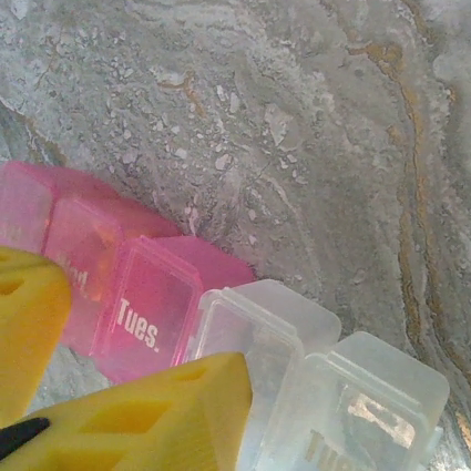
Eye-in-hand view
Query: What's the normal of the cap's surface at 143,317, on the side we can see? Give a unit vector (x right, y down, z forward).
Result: [-0.59, 0.00, -0.80]
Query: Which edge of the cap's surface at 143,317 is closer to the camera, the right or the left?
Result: The right edge
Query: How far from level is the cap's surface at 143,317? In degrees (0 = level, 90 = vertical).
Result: 5°
